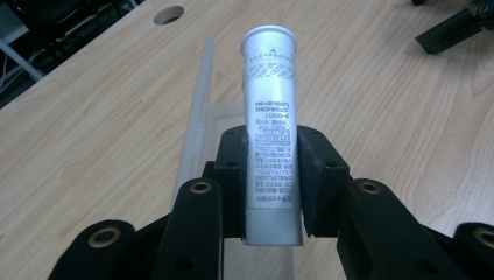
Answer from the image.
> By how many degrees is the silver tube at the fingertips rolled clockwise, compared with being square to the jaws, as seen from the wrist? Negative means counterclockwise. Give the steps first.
Ends: upper x=269, y=25; lower x=273, y=246
Axis, lower to upper (right, down, forward): [0.01, -0.96, 0.28]
Fingers: [0.00, -0.32, 0.95]
Result: 0
